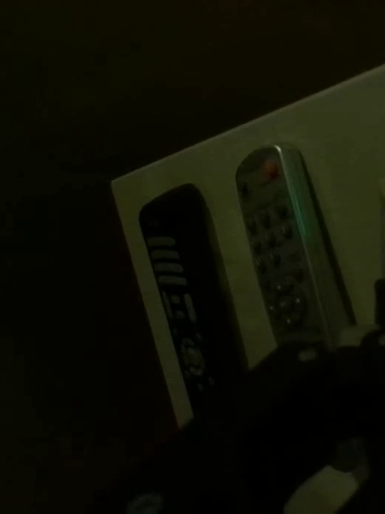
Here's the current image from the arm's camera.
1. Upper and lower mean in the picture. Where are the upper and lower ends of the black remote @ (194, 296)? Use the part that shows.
(168, 187) and (221, 405)
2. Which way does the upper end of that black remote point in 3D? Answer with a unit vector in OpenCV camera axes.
(-0.23, -0.97, -0.11)
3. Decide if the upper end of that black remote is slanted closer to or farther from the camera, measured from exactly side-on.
Closer.
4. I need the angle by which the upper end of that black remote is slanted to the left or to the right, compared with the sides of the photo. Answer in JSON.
{"direction": "left", "degrees": 14}
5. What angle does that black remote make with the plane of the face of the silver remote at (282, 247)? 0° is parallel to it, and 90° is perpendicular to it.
7 deg.
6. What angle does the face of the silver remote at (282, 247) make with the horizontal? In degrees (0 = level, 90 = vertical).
8 deg.
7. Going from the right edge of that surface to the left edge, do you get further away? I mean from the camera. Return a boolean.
True
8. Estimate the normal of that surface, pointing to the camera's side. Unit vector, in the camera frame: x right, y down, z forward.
(-0.84, 0.13, -0.52)
